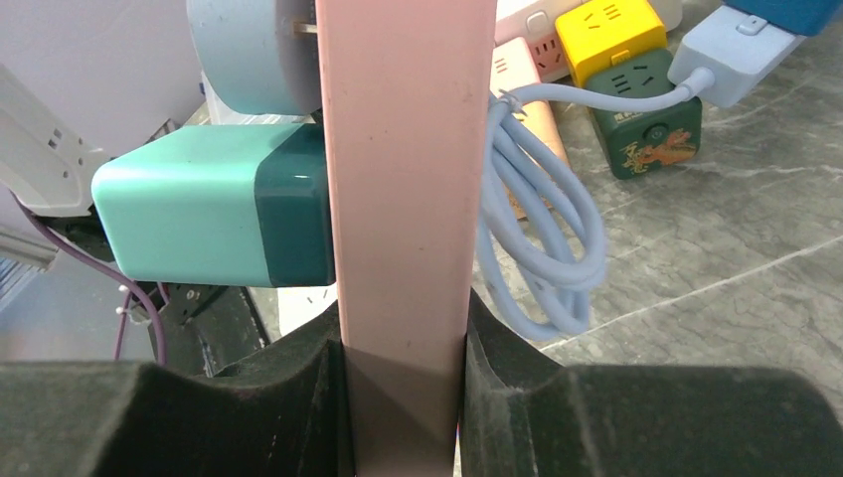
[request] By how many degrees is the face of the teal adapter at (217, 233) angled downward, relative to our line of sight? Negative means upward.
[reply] 28
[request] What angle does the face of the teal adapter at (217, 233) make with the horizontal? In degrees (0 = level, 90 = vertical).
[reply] 55 deg
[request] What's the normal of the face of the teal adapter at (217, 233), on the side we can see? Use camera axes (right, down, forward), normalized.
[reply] x=-0.06, y=0.43, z=-0.90
